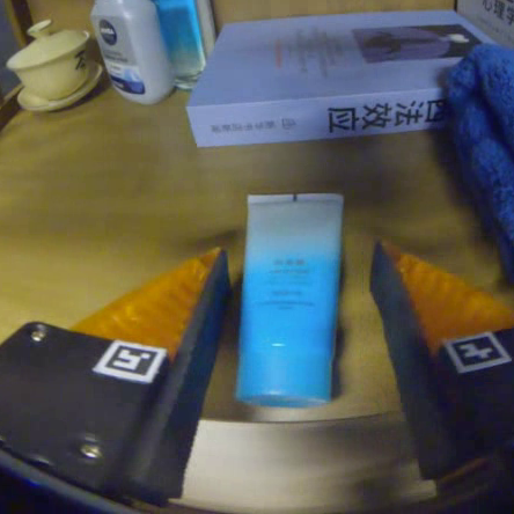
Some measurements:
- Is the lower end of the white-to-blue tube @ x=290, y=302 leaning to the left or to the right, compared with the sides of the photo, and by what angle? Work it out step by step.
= Ends: lower x=276, y=406; upper x=303, y=193
Result: to the left by 7 deg
